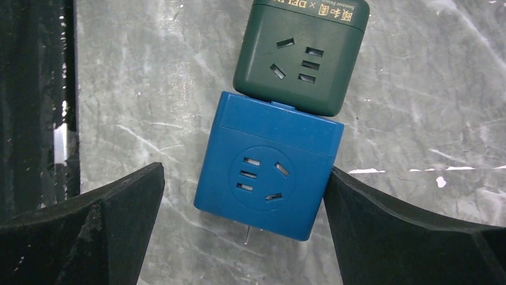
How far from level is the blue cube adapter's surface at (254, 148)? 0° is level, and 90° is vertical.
6°.
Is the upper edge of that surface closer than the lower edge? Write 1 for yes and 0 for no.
1
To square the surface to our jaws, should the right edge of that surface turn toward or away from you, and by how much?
Turn it 3° away from me.
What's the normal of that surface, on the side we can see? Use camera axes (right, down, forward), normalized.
x=-0.05, y=0.12, z=-0.99
